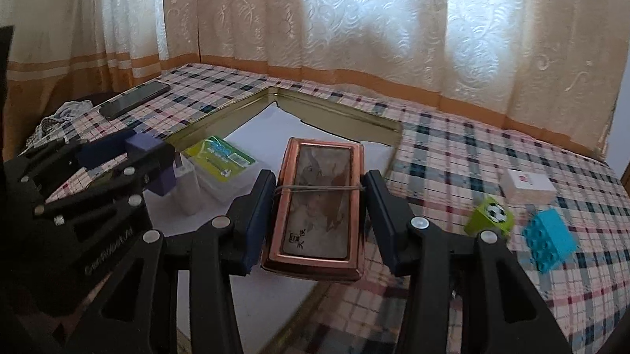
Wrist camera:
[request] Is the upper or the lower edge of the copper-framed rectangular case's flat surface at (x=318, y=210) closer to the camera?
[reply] Lower.
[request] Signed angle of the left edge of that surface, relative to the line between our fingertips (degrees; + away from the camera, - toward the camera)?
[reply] -1
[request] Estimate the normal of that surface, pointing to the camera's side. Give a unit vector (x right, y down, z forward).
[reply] [0.01, -0.54, -0.84]
